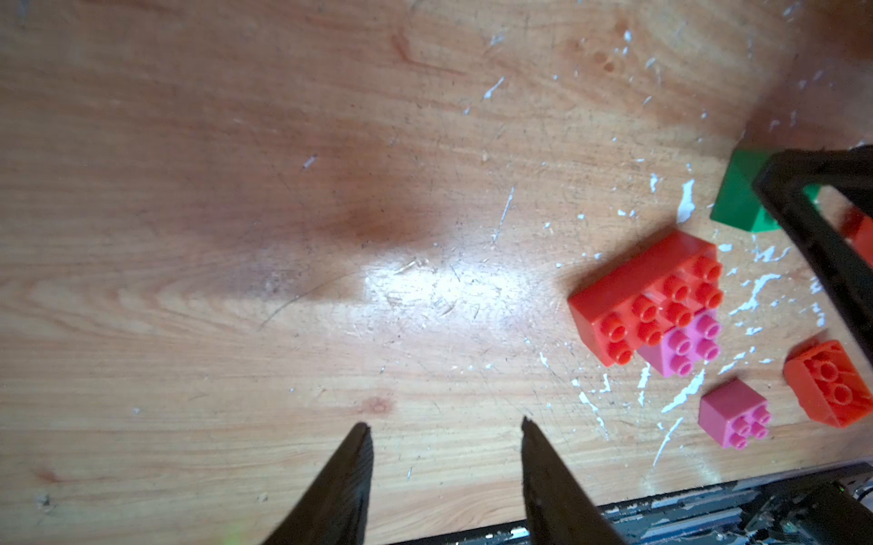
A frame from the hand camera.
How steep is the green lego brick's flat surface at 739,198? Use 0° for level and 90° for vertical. 84°
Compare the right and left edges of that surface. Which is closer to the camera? Right
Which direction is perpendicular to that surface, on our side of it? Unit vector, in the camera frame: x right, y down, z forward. x=-0.95, y=0.20, z=-0.26
